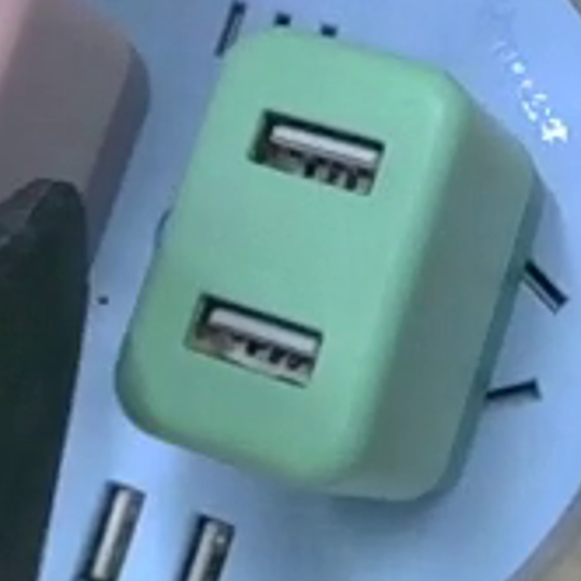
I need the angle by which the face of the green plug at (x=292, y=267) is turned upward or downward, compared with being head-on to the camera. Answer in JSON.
{"direction": "up", "degrees": 7}
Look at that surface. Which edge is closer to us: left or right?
Right.
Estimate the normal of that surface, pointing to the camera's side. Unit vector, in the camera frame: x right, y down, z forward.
(-0.27, -0.11, -0.96)
